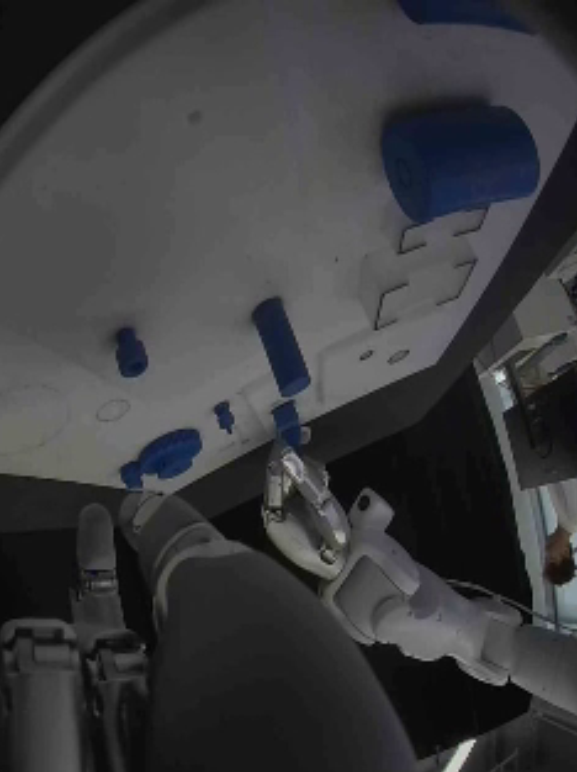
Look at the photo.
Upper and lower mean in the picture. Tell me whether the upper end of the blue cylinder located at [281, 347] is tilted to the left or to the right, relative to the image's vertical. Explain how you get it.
Ends: upper [263, 302]; lower [298, 392]
Result: left

